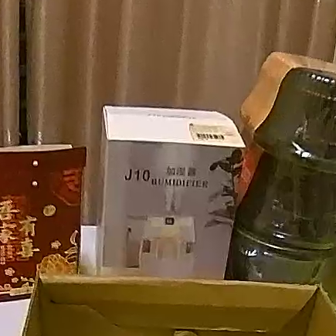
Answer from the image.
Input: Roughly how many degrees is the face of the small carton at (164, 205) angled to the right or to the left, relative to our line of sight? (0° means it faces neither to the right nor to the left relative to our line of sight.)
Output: right by 7 degrees
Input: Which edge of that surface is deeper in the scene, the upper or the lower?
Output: lower
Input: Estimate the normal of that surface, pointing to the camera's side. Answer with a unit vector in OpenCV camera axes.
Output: [0.12, 0.33, -0.94]
